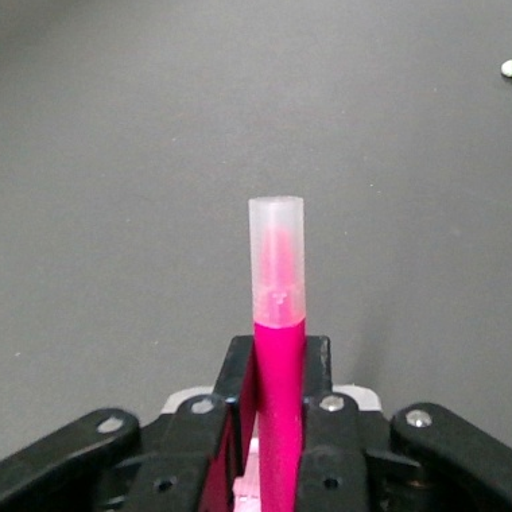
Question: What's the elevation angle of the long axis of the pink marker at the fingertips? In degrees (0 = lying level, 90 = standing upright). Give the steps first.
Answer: Ends: upper (277, 197); lower (281, 511)
Axis, lower to upper (right, down, forward): x=-0.02, y=-0.99, z=-0.11
Up: x=0.03, y=-0.52, z=-0.86
Result: 38°

